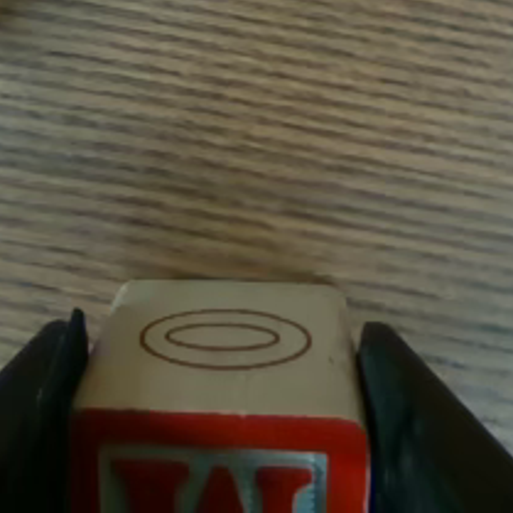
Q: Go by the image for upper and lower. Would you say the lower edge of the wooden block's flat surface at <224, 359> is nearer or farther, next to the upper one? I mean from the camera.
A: nearer
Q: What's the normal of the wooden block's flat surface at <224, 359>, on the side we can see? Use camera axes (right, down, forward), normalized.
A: x=0.02, y=-0.94, z=-0.33
